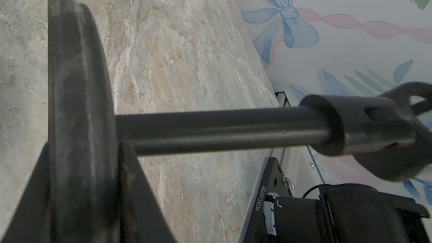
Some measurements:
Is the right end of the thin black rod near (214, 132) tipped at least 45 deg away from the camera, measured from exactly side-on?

No

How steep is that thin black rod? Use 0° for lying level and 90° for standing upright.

34 deg

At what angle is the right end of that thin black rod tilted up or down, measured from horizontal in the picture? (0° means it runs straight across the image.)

Up by 3 deg

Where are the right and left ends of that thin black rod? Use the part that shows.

(334, 126) and (117, 137)

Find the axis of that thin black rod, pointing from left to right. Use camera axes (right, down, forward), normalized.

x=0.86, y=-0.11, z=0.50

